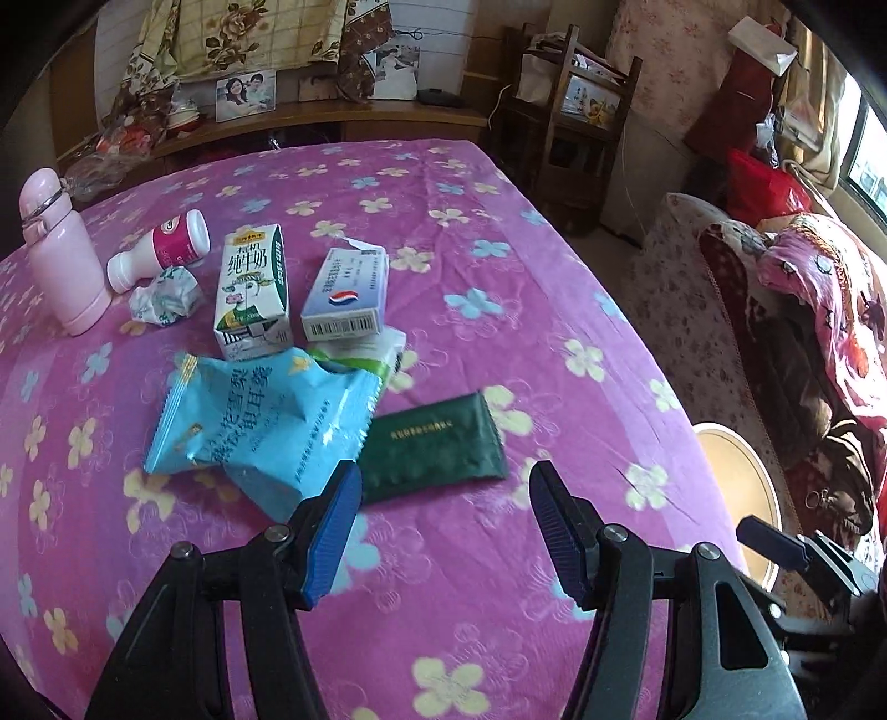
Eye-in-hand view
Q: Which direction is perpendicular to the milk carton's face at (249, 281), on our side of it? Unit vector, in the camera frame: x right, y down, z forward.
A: x=0.18, y=-0.62, z=-0.76
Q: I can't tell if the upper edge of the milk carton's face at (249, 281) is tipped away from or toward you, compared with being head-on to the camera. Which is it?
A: Away.
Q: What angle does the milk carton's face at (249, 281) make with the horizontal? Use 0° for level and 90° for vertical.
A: 1 degree.
